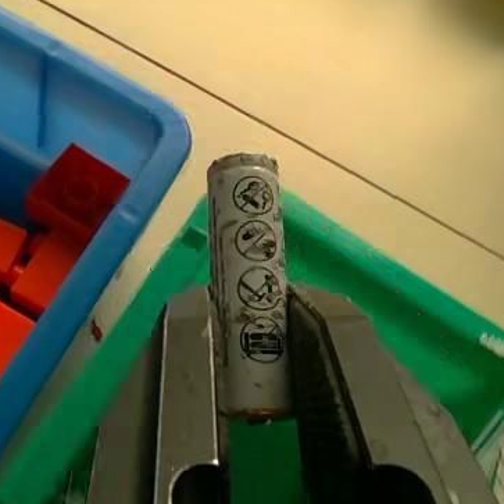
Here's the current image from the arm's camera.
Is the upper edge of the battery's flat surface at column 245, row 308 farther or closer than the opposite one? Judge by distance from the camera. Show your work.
Normal (right, down, forward): (-0.01, -0.48, -0.88)
Result: farther
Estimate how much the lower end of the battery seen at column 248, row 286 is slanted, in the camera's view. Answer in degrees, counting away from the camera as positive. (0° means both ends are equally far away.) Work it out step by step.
Ends: lower column 251, row 420; upper column 244, row 153
Axis, upper to lower (right, down, forward): (0.03, 0.87, -0.49)
Result: -27
